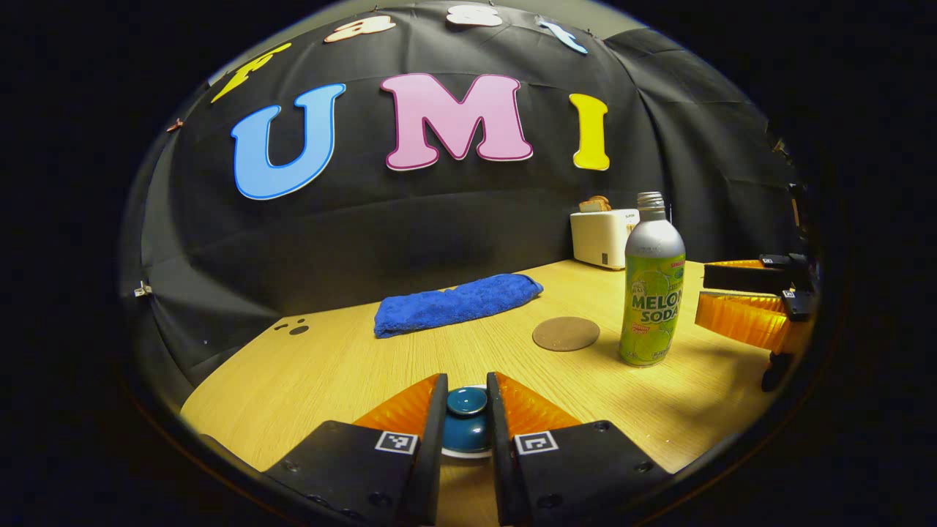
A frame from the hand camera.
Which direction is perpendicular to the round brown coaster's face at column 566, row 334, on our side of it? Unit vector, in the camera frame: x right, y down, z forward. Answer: (-0.20, -0.97, -0.14)
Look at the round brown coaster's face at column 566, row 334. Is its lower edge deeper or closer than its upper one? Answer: Closer.
